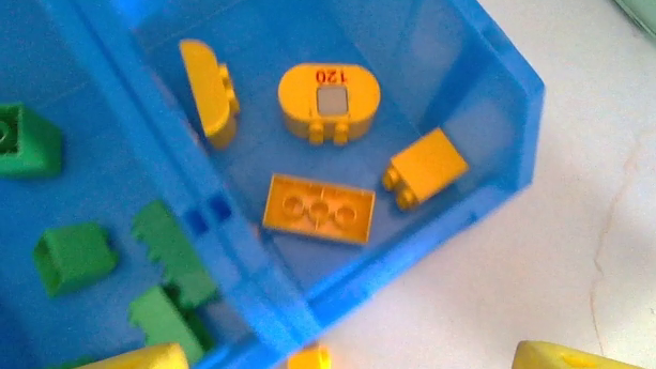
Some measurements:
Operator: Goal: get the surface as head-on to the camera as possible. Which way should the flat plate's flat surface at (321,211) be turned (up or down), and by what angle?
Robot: turn it 5 degrees down
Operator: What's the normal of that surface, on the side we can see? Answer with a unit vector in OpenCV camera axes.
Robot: (0.02, -0.15, -0.99)
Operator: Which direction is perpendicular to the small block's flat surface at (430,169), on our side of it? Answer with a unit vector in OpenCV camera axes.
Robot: (0.03, -0.25, -0.97)
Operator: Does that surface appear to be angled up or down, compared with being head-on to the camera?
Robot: up
